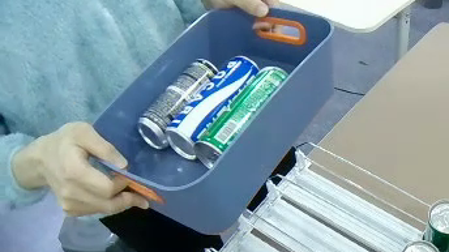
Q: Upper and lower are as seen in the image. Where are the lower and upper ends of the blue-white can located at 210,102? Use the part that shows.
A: 170,146 and 251,59
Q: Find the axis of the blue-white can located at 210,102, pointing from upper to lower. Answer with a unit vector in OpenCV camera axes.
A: x=-0.62, y=0.69, z=-0.38
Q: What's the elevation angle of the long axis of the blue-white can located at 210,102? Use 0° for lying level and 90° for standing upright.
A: 3°
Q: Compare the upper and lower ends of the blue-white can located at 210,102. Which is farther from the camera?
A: The upper end
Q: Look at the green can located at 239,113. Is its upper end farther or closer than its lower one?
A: Farther
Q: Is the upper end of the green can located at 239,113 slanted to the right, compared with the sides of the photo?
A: Yes
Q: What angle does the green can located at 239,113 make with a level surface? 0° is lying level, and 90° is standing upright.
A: 3°
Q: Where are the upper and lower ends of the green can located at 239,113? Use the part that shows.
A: 279,66 and 200,161
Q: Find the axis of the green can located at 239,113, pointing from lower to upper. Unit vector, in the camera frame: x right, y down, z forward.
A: x=0.59, y=-0.71, z=0.39
